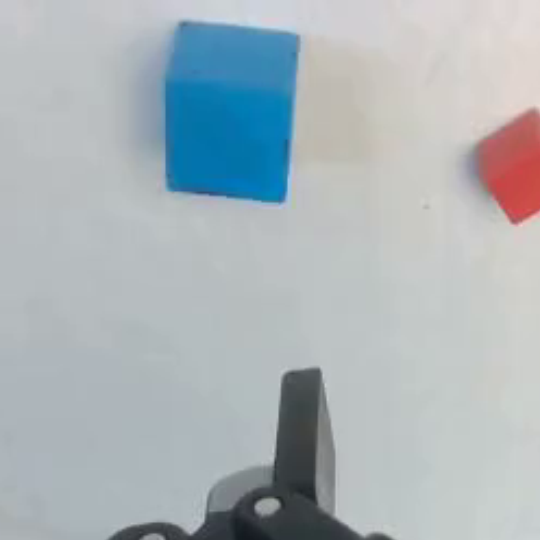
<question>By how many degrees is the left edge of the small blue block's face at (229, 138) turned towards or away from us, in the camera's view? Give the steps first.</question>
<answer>Normal (right, down, forward): [-0.11, 0.59, -0.80]
Result: 9° away from us.</answer>
